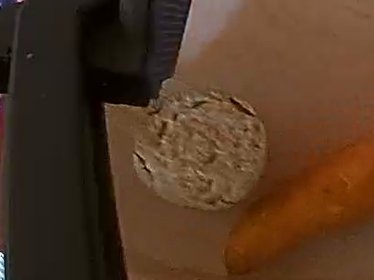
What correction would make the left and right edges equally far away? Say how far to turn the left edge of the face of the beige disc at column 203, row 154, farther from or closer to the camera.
Turn it 7 deg farther from the camera
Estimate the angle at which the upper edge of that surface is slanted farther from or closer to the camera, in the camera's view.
2 deg farther from the camera
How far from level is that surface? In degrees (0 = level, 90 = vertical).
8 deg
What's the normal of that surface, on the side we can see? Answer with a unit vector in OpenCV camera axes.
[0.09, -0.06, -0.99]
